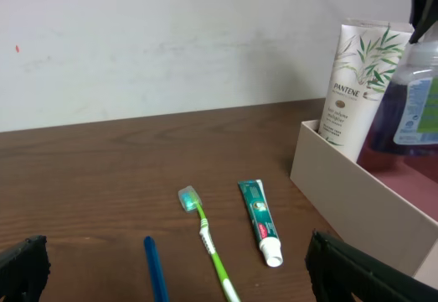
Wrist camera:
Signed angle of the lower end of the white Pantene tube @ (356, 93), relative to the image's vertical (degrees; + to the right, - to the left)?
-14
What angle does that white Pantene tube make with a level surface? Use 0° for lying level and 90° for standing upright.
86 degrees
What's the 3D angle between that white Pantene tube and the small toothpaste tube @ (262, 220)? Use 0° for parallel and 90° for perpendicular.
86 degrees
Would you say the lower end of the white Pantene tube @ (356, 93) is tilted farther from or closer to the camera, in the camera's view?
Farther from the camera
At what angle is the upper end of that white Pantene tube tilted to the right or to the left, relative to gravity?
2 degrees to the left
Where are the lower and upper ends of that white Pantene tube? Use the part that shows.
(339, 158) and (374, 18)
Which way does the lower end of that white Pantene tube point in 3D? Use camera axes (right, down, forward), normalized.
x=-0.02, y=0.89, z=0.46
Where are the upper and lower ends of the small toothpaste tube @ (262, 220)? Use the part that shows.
(249, 178) and (276, 266)
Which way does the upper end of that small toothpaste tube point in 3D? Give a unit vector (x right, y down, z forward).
x=-0.10, y=-0.52, z=0.85
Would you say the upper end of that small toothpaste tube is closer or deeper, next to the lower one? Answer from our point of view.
Deeper
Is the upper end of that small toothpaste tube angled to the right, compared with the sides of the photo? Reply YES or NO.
NO
